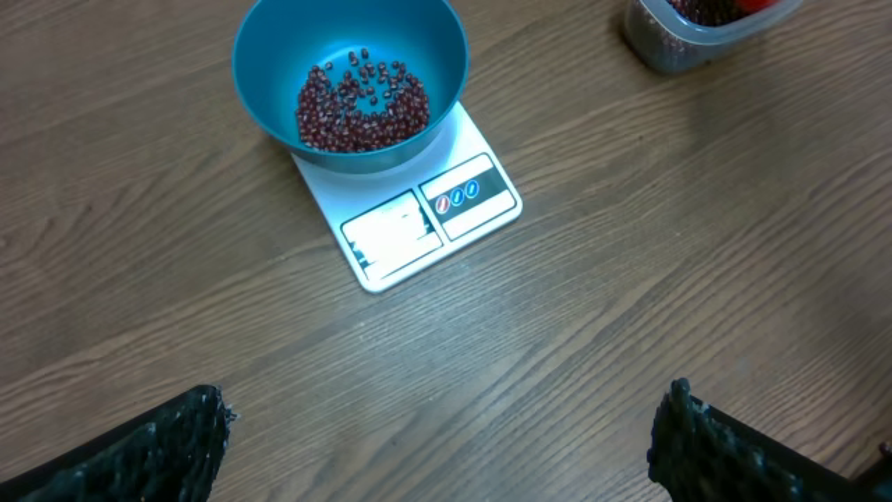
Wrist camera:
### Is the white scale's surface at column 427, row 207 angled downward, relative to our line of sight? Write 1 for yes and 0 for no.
0

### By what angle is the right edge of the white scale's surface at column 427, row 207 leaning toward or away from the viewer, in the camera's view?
3 degrees away.

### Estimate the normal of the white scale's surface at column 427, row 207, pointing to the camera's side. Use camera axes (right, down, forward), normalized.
(0.09, -0.22, -0.97)

